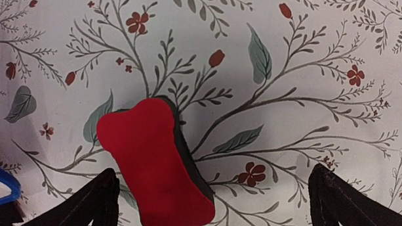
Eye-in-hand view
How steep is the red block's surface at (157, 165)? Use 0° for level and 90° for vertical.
1 degree
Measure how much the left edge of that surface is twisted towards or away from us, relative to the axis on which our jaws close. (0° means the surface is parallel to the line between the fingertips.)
towards by 5 degrees
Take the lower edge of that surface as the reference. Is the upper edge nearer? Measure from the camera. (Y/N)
Y
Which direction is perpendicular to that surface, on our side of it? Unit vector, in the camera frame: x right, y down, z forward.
[0.03, 0.11, -0.99]
